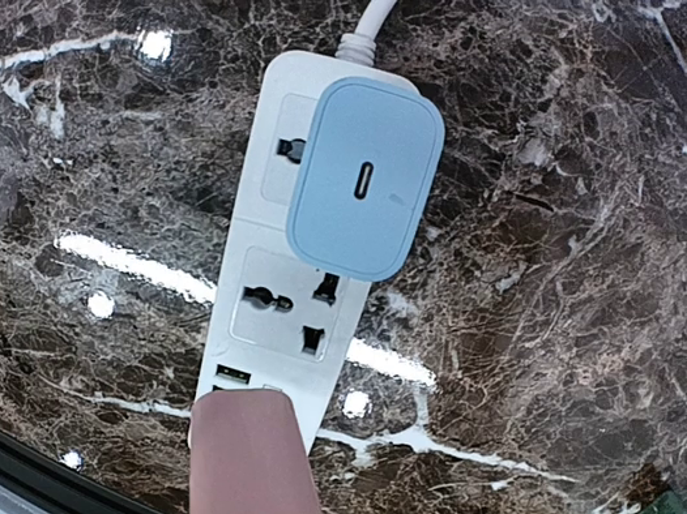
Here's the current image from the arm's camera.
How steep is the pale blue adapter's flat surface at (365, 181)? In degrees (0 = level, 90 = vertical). 3 deg.
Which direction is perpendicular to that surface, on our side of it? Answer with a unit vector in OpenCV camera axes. [-0.06, 0.24, -0.97]
